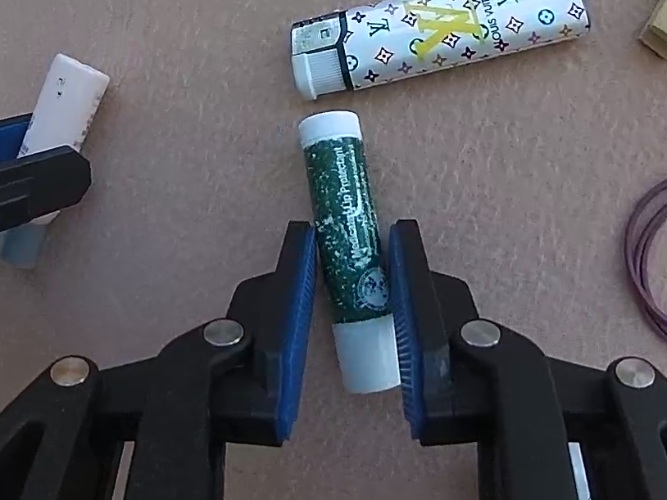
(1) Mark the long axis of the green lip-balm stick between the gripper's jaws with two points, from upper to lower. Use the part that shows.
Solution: [325, 112] and [376, 392]
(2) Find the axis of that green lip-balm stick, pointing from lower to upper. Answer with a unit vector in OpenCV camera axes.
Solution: (-0.17, -0.98, -0.06)
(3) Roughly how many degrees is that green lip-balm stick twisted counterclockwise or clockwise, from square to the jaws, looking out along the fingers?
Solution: CCW by 11 degrees
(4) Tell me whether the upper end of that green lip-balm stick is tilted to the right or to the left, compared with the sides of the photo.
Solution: left
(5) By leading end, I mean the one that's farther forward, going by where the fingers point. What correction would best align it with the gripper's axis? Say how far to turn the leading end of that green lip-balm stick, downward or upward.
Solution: turn it down by 63 degrees
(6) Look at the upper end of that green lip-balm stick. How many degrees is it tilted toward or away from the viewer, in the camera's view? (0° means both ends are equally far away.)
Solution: toward by 5 degrees
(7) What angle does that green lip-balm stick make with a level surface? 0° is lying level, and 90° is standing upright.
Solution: 5 degrees
